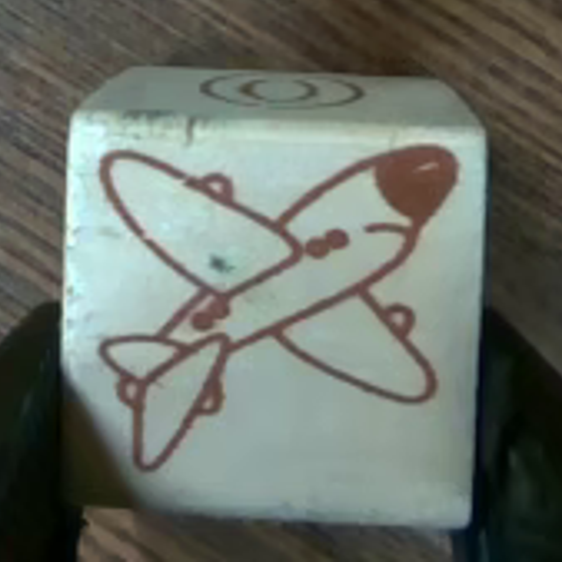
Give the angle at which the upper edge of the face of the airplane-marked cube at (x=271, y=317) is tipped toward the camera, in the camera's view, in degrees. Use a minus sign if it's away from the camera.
16
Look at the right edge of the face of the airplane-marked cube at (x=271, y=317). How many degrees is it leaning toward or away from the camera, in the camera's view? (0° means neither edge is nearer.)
toward the camera by 3°
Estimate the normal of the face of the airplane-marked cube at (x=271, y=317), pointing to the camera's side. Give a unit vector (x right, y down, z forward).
[-0.04, 0.25, -0.97]
